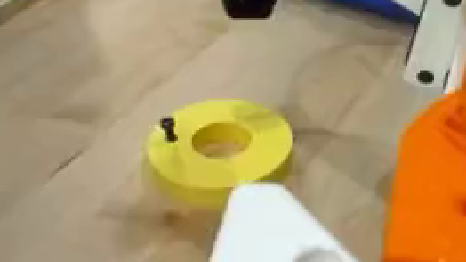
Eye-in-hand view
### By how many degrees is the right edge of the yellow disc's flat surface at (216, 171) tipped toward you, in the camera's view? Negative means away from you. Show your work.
Normal (right, down, forward): x=-0.06, y=-0.78, z=-0.62
Result: 7

